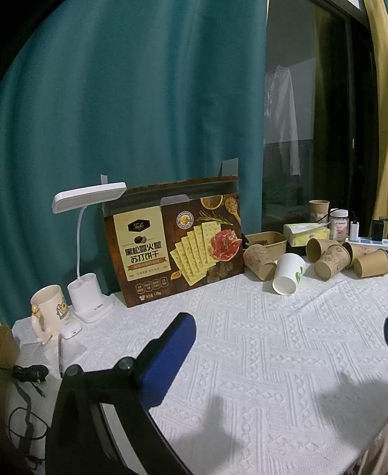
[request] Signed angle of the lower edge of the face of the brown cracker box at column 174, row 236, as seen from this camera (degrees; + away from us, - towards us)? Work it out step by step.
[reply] Normal (right, down, forward): [0.28, 0.22, -0.93]
Result: 13
